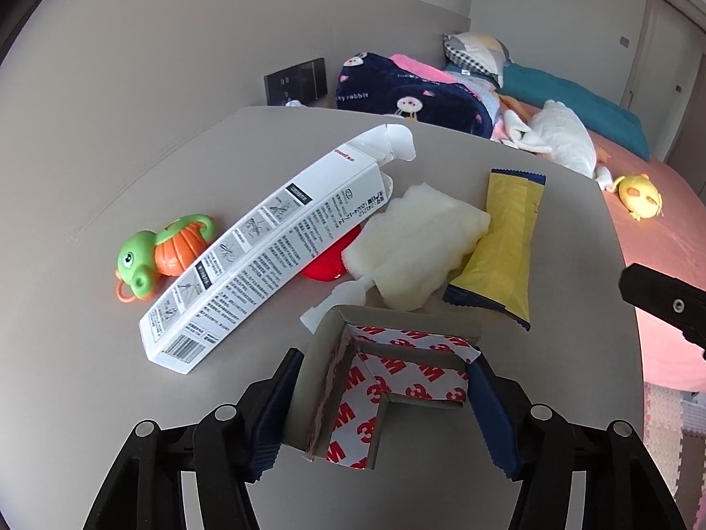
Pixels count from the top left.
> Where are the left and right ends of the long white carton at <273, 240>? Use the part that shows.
<154, 366> and <410, 132>
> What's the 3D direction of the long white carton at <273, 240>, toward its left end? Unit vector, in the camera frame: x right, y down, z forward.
[-0.72, 0.67, -0.18]
